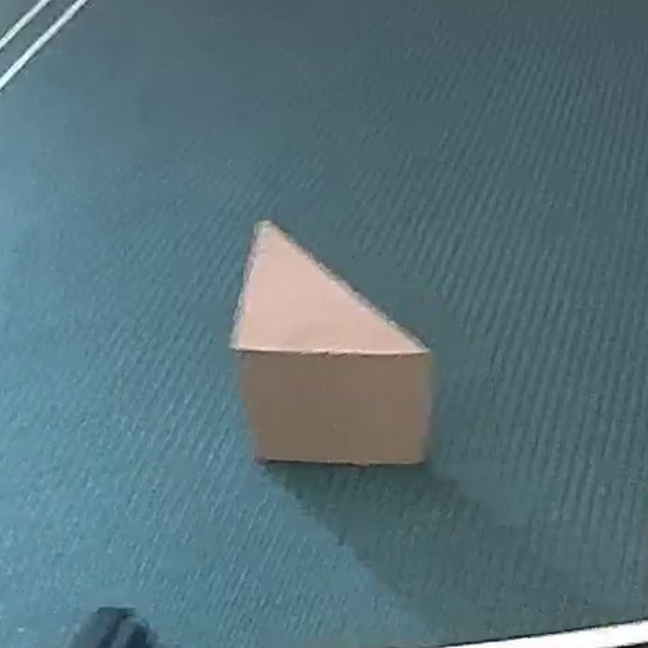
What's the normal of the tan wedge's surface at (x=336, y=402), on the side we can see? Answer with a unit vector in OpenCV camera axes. x=-0.13, y=0.73, z=-0.67
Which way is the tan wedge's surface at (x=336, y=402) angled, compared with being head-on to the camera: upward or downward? down
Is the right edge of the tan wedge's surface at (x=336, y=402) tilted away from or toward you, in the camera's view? toward
